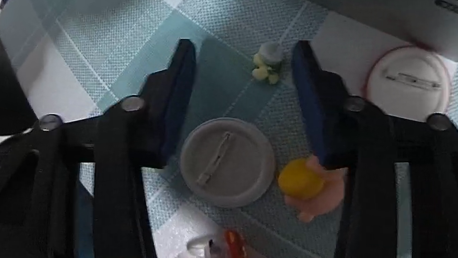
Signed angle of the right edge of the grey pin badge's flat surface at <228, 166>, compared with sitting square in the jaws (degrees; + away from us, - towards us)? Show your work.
Normal (right, down, forward): [-0.26, -0.04, -0.96]
Line between the fingertips: [1.00, 0.02, -0.05]
Result: -13

